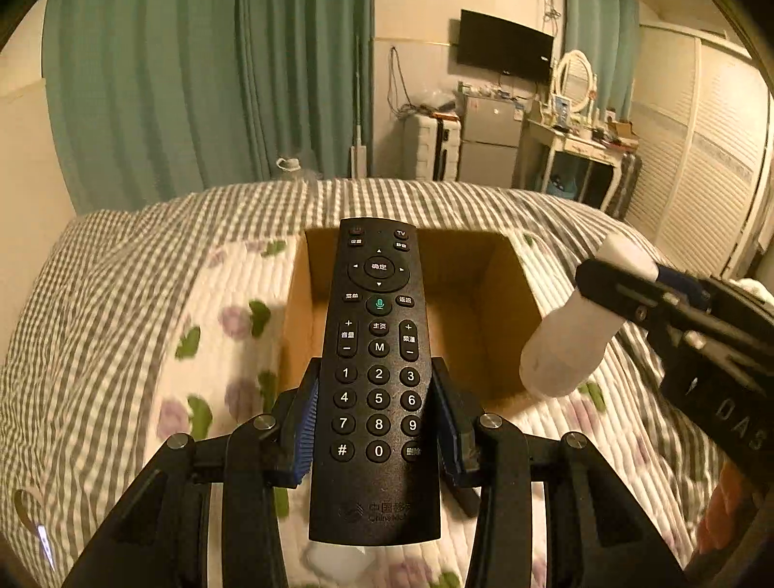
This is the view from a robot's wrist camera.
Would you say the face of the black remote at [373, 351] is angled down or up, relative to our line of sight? up
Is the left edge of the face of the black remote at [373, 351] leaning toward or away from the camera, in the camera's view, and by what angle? toward by 4 degrees
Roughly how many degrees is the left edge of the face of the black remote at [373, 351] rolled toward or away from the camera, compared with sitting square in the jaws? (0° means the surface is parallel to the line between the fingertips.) toward by 3 degrees
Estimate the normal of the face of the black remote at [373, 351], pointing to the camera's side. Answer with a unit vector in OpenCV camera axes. [0.10, -0.61, -0.79]
